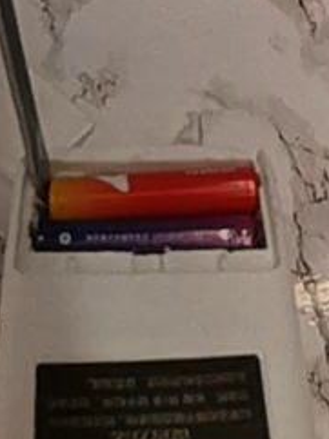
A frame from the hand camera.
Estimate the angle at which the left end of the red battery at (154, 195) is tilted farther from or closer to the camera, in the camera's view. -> 2° closer
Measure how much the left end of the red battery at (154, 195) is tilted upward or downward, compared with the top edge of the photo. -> 3° down
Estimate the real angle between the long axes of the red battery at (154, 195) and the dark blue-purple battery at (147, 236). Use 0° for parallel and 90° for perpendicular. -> 2°
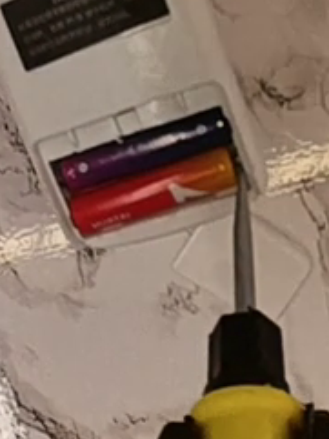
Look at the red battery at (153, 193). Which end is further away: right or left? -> left
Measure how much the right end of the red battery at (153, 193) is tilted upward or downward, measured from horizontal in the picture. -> 20° up
